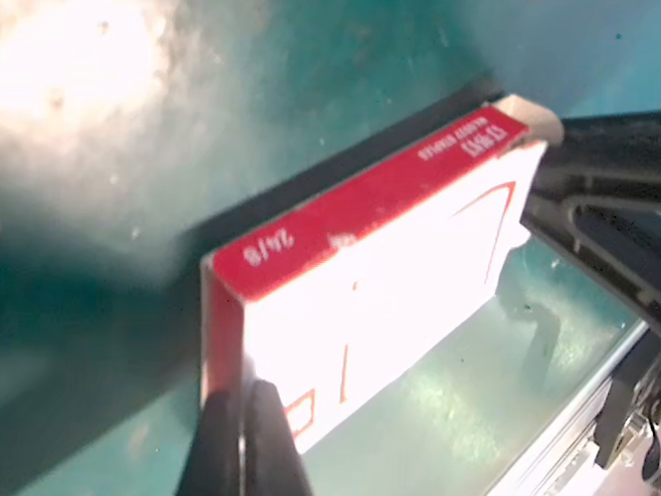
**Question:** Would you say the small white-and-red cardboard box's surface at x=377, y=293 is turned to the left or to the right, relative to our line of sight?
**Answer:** to the right

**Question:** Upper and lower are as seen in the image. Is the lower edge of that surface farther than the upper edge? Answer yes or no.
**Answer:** yes

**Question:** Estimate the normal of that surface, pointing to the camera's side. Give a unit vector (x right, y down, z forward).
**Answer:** (0.68, 0.54, -0.50)

